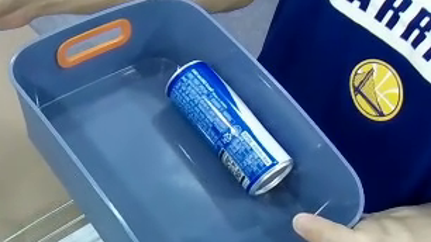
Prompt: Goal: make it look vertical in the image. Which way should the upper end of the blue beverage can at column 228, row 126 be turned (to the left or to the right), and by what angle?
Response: turn it 39° to the right

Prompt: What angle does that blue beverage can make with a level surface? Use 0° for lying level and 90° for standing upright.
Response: 5°

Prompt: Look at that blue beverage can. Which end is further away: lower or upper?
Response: the upper end

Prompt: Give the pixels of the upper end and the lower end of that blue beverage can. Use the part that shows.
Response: column 179, row 68 and column 275, row 186

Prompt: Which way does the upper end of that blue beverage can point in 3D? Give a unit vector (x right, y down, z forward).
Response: (-0.59, -0.73, 0.35)

